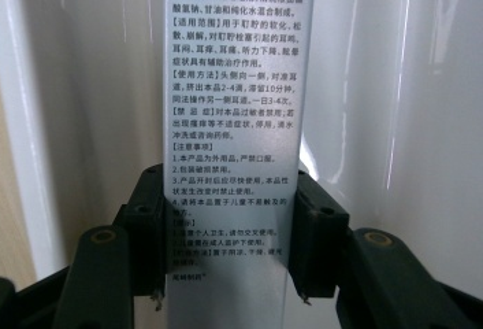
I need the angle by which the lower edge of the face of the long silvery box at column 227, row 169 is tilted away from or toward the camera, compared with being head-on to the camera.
Away by 12 degrees.

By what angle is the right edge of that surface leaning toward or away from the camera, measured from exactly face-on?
Away by 10 degrees.

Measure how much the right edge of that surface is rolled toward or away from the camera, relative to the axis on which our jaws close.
Away by 3 degrees.

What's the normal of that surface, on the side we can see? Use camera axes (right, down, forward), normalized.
x=0.22, y=0.19, z=-0.96

